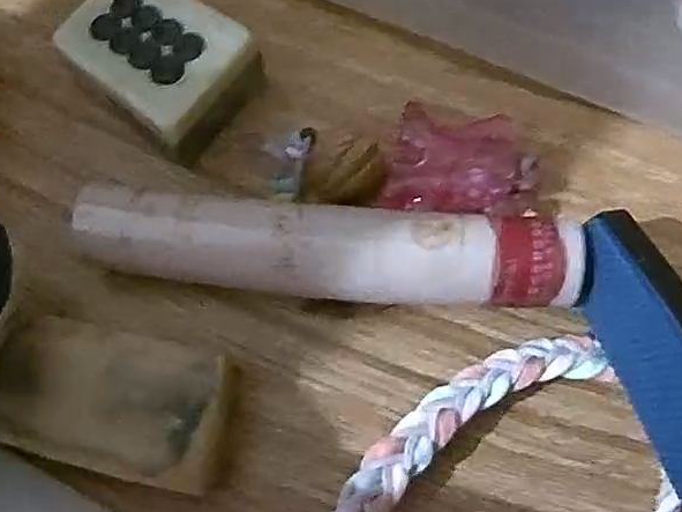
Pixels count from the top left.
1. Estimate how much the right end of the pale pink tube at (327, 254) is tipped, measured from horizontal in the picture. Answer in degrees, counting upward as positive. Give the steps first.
Ends: right (588, 264); left (68, 223)
Result: -5
